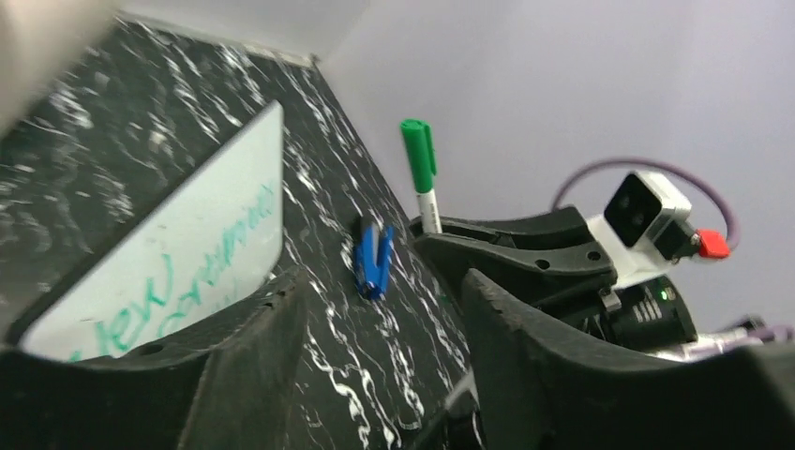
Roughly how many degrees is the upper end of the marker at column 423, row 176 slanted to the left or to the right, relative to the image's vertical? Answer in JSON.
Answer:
{"direction": "left", "degrees": 9}
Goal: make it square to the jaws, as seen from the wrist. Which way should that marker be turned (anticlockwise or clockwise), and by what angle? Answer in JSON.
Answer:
{"turn": "clockwise", "degrees": 10}
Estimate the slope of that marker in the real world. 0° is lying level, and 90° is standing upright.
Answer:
36°
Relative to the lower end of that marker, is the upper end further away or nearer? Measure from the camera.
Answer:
nearer
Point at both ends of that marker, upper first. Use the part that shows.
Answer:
column 414, row 117 and column 432, row 234
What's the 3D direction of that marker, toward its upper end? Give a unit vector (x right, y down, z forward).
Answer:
[-0.16, -0.71, -0.68]
